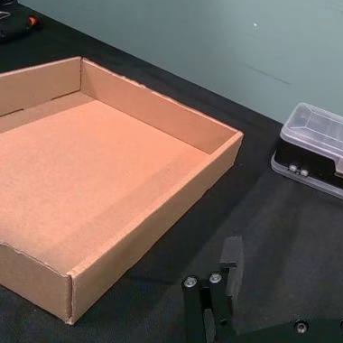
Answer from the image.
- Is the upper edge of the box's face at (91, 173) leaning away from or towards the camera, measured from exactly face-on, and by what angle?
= 50° away
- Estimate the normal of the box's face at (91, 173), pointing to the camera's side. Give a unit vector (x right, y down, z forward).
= x=0.14, y=-0.77, z=-0.62
